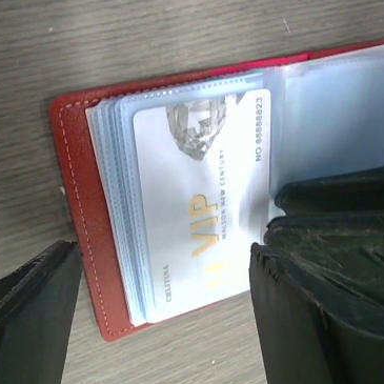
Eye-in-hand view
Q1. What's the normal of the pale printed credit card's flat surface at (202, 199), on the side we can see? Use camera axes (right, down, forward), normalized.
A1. x=0.40, y=0.37, z=-0.84

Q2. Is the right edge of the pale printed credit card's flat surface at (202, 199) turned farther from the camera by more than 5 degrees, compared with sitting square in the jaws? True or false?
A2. True

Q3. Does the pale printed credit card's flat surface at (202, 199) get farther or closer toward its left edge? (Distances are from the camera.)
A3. Closer

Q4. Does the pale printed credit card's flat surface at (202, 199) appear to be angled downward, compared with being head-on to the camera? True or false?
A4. True

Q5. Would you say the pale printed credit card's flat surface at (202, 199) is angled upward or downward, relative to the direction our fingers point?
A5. Up

